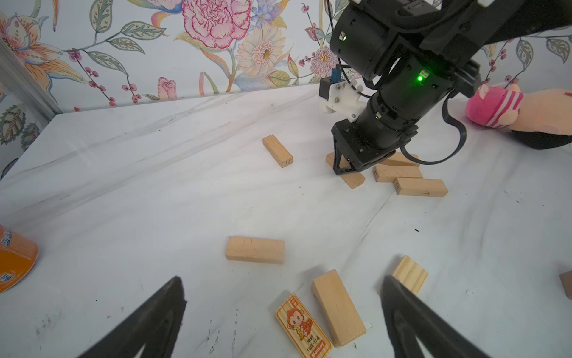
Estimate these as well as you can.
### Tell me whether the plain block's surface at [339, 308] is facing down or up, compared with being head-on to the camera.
up

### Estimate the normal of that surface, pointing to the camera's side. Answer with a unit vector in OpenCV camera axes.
[0.02, -0.67, -0.74]

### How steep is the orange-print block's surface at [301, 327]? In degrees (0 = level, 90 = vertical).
1°

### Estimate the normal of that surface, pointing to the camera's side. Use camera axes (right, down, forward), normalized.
[0.00, -0.66, -0.75]

